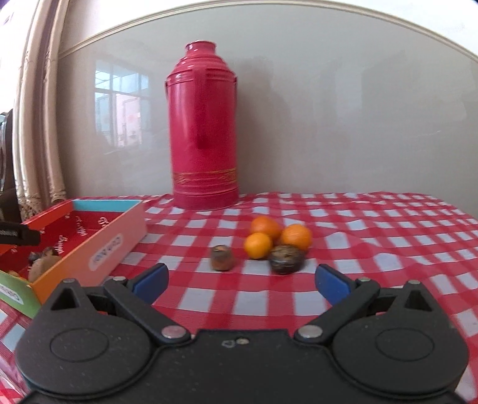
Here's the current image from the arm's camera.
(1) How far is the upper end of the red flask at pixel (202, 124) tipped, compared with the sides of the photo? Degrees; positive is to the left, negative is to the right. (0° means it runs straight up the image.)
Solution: 2
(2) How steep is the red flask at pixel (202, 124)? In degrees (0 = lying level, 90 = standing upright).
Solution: 90 degrees.
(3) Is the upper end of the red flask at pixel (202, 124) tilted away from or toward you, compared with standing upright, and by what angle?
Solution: 0 degrees.
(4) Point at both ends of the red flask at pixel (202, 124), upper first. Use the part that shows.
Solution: (200, 41) and (207, 210)
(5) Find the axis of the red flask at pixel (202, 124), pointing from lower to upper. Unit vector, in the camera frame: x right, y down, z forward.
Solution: x=-0.03, y=-0.95, z=-0.31
